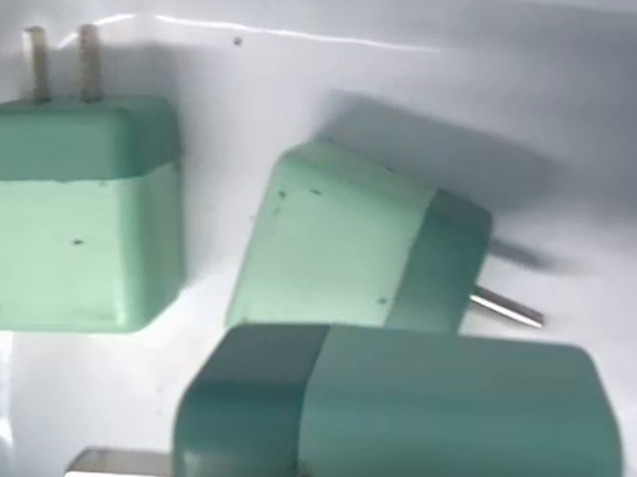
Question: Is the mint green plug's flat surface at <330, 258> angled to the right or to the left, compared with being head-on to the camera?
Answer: left

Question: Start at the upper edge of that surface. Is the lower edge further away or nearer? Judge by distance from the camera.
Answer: further away

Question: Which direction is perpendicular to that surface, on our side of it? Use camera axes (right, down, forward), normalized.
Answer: x=-0.26, y=0.12, z=-0.96

